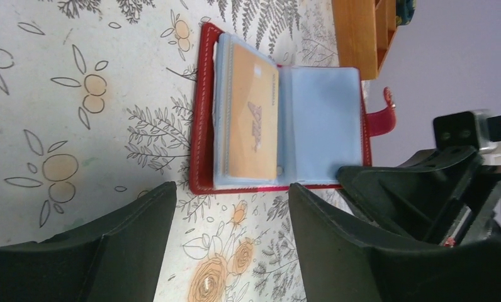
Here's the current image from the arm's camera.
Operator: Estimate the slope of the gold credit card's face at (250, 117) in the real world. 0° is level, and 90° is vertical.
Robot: 11°.
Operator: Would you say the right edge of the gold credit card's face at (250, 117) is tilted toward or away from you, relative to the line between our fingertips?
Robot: Away.
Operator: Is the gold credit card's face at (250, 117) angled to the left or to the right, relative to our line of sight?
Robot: Right.
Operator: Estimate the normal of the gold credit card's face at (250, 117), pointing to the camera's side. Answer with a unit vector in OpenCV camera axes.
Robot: [0.75, -0.04, -0.66]
